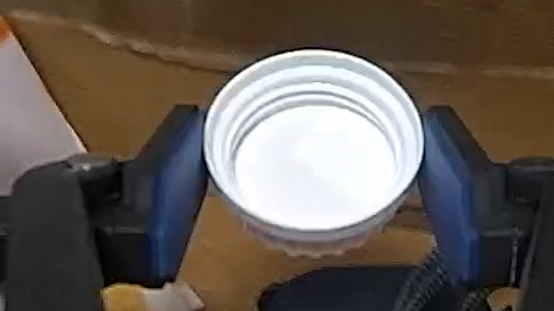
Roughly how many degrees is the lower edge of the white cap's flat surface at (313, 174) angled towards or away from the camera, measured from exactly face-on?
24° towards.
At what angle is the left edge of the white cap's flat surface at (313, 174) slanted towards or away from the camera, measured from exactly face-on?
2° away.
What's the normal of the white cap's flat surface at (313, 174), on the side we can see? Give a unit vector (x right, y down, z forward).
(-0.07, -0.43, -0.90)
